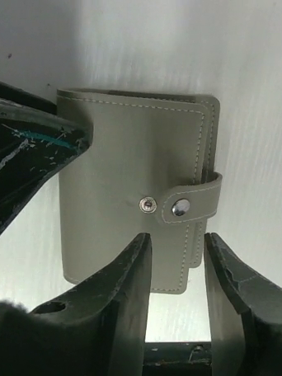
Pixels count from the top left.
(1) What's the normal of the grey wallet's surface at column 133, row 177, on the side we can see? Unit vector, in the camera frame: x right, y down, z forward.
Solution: x=-0.15, y=0.33, z=-0.93
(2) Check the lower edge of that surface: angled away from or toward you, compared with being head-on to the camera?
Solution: away from me
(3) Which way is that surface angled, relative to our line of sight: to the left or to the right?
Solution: to the left
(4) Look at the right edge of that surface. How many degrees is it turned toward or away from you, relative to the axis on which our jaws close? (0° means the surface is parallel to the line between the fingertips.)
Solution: 2 deg toward me
